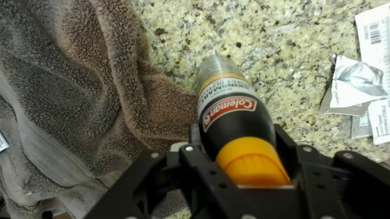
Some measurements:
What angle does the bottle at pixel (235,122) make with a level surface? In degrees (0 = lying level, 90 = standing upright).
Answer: 80 deg.
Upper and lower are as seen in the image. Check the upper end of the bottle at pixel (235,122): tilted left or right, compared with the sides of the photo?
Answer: Left.
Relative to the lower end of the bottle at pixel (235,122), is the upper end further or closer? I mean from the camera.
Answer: Further.
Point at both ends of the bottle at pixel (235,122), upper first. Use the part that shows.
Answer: (209,56) and (262,193)
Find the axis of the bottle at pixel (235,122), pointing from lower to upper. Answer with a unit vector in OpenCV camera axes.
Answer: x=-0.10, y=-0.58, z=0.81
